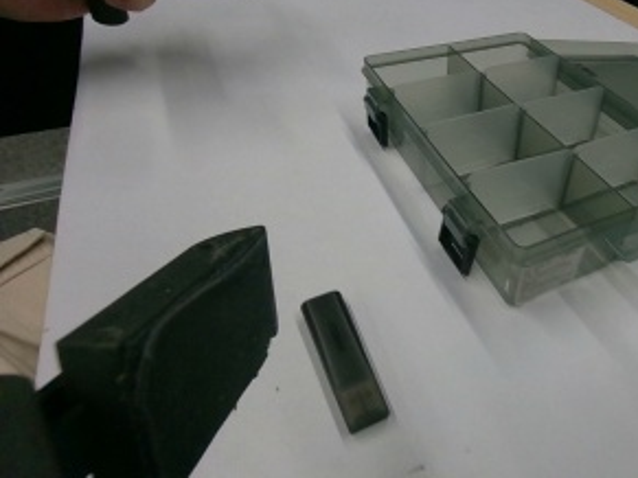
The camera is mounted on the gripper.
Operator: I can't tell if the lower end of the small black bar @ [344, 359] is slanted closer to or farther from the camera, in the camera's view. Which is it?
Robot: closer to the camera
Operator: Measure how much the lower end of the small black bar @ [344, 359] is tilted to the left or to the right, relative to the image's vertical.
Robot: 21 deg to the right
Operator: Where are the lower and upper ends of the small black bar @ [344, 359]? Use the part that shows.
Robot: [370, 425] and [320, 295]
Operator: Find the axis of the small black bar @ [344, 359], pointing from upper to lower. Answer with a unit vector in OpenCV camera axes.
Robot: [0.28, 0.67, -0.69]
